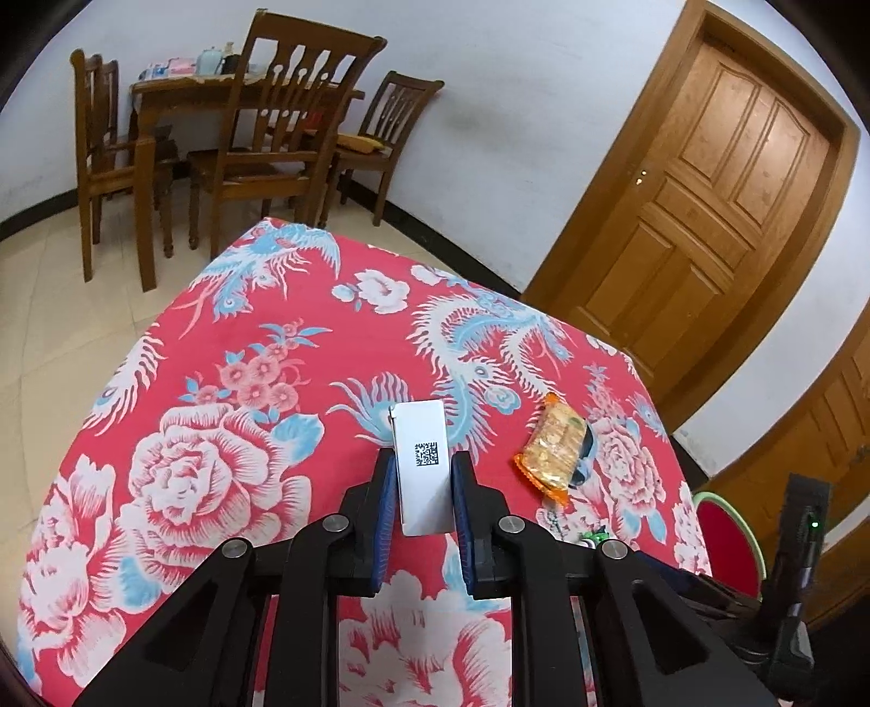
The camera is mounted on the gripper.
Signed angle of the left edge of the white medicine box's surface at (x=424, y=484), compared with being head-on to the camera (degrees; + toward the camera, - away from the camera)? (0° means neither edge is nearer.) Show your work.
Normal (right, down, forward): [-0.02, -0.11, -0.99]
Result: -3
